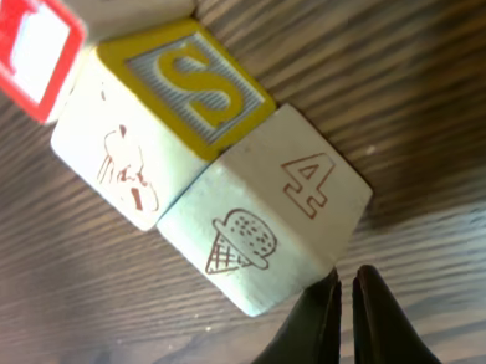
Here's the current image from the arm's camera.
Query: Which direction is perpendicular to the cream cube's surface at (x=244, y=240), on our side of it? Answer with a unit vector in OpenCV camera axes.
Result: (-0.46, 0.39, -0.80)
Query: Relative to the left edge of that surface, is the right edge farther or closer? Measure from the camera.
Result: Closer.
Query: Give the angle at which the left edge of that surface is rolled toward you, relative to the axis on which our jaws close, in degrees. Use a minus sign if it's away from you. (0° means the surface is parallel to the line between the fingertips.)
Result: -14
